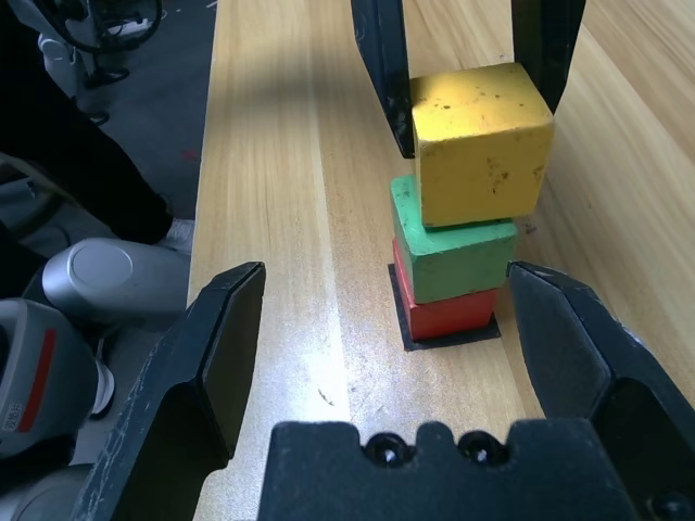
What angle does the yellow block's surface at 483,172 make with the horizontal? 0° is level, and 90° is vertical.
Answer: 85 degrees
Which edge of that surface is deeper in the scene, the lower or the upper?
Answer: The lower edge
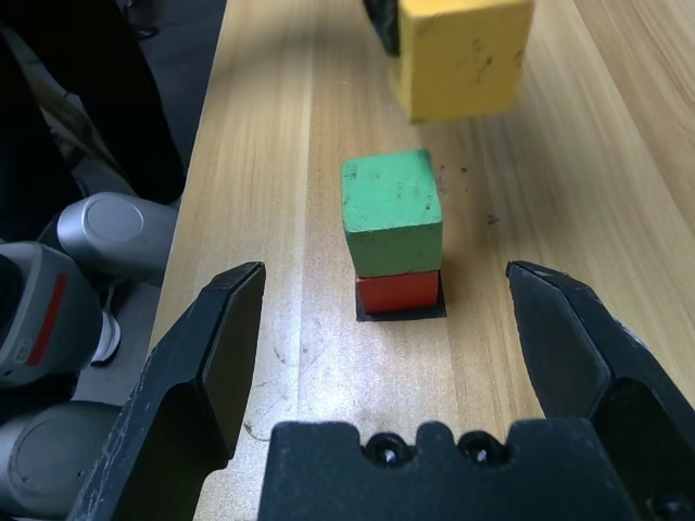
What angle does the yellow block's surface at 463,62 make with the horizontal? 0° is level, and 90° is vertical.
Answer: 78 degrees
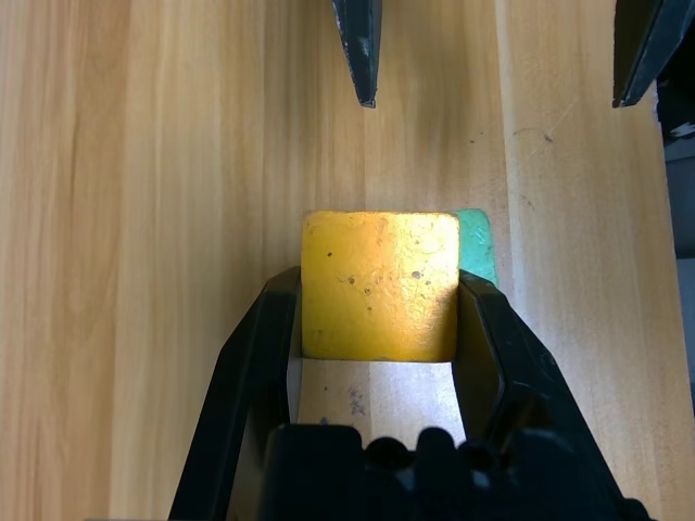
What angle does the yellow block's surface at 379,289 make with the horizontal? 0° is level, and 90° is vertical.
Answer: 8 degrees
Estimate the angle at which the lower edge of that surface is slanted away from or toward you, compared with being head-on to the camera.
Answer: 5 degrees away from me
